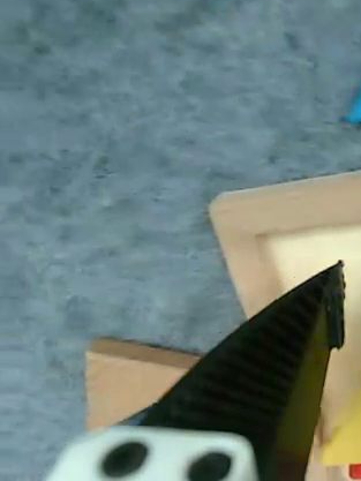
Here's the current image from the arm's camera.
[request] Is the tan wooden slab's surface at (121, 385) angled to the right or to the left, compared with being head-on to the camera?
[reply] left
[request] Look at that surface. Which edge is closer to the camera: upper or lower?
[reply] upper
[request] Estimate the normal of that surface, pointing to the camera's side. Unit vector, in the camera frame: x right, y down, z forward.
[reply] (-0.31, 0.43, -0.84)
